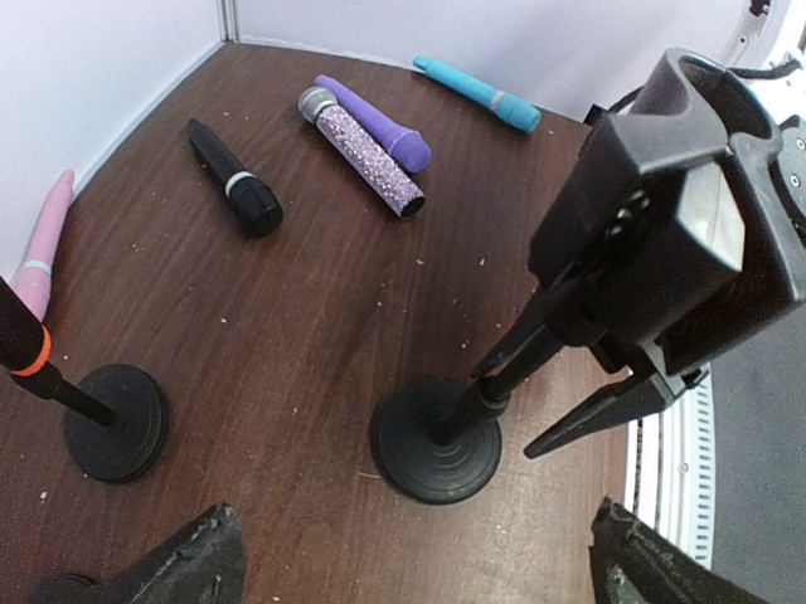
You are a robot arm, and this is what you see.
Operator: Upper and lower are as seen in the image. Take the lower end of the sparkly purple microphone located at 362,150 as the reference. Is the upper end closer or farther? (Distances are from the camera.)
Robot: Farther.
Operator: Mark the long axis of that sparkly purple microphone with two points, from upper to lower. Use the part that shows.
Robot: 306,90 and 416,212
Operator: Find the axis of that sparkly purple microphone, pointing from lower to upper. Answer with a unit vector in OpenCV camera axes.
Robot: x=-0.58, y=-0.76, z=0.30
